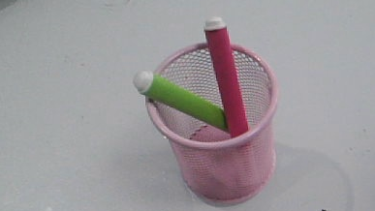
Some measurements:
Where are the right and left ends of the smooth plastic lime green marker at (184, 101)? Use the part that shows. (230, 123) and (134, 77)
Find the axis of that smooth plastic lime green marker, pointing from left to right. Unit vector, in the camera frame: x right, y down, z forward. [0.67, 0.31, 0.68]
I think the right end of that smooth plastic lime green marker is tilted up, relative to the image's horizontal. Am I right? nope
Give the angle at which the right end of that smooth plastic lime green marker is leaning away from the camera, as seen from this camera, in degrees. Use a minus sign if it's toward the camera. 43
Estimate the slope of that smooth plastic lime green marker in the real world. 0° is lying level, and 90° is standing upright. 57 degrees
